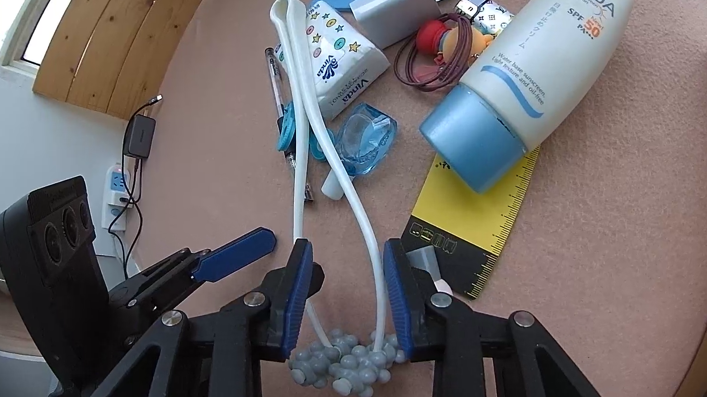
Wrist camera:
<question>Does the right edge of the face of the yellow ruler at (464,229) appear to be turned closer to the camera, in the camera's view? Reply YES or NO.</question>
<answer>YES</answer>
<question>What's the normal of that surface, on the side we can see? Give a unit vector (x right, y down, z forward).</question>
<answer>(-0.51, -0.12, -0.85)</answer>
